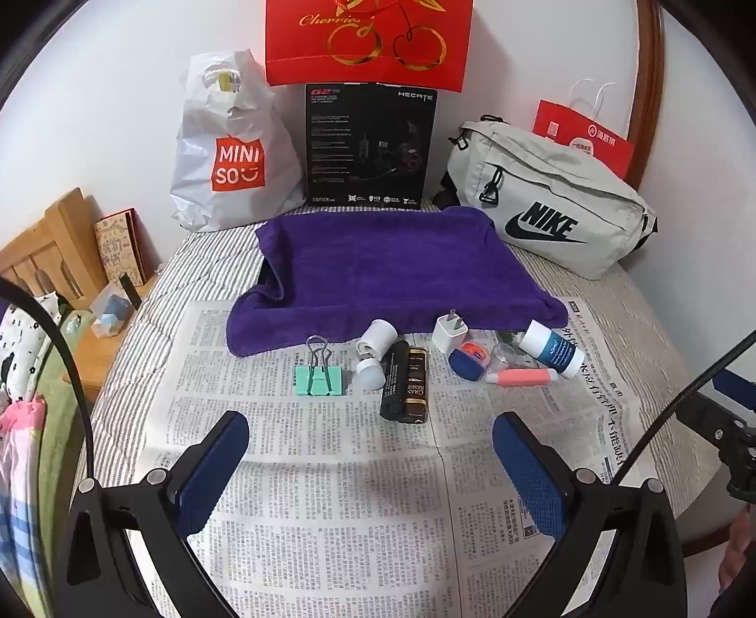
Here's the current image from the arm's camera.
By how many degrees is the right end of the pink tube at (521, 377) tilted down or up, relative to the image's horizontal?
Up by 1 degree
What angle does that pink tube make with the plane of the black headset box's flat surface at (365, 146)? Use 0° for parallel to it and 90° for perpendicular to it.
4 degrees
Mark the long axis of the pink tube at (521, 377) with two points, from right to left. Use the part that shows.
(557, 376) and (485, 378)
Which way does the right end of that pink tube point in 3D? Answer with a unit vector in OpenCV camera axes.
[1.00, 0.04, 0.02]
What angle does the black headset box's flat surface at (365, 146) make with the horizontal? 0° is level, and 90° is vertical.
89 degrees
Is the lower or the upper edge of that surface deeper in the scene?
Lower
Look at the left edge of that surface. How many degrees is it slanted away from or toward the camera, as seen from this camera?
Toward by 2 degrees
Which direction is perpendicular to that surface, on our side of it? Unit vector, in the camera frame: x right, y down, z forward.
[0.06, 0.71, -0.70]
